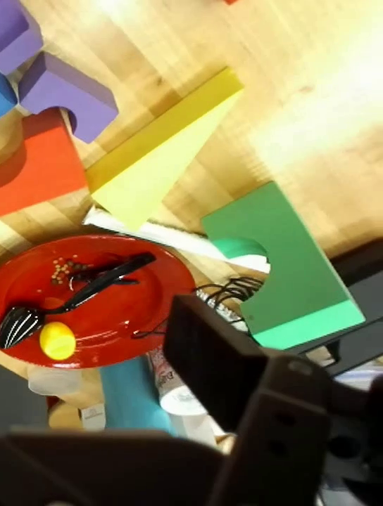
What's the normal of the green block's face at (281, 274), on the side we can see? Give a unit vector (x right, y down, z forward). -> x=-0.45, y=-0.52, z=-0.73
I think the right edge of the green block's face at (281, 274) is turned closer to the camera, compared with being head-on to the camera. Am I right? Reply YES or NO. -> YES
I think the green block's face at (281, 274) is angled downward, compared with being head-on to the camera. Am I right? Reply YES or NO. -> NO
